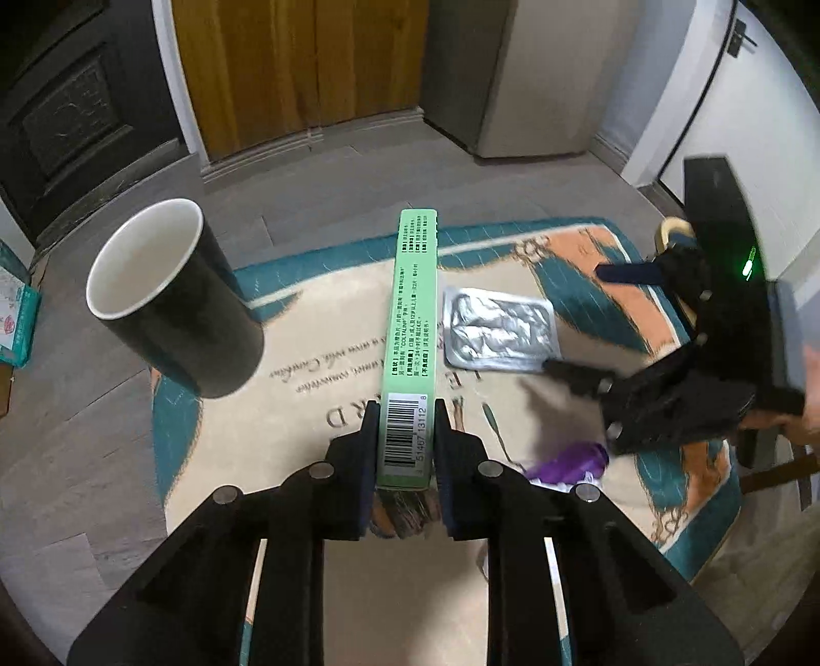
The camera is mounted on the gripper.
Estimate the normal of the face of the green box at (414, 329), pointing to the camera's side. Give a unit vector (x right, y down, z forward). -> (0.01, -0.45, -0.89)
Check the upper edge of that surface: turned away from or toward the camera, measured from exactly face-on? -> Away from the camera
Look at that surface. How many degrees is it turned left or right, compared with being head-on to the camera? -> 1° right
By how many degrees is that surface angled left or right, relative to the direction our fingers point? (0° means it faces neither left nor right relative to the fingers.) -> 1° left
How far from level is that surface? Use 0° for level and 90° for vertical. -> 5°
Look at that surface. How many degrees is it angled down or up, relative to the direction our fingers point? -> 42° up
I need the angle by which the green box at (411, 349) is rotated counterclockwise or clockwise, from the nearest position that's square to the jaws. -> 4° clockwise
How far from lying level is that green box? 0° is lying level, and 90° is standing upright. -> 1°
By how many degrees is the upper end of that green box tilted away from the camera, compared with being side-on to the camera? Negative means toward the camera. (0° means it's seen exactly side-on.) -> 30
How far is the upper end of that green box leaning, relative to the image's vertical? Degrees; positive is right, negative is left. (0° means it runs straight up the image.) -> 3
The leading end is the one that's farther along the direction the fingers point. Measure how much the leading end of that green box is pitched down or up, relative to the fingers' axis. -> 48° up
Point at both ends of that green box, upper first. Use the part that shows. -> (417, 208) and (405, 489)
